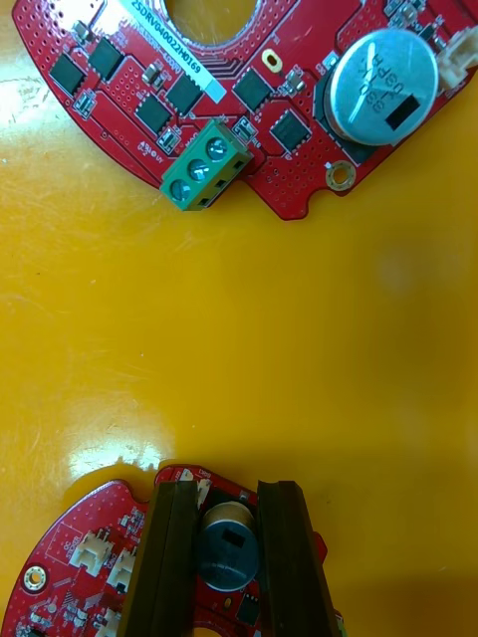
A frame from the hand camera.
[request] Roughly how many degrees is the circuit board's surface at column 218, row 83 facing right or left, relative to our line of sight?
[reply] left by 9°
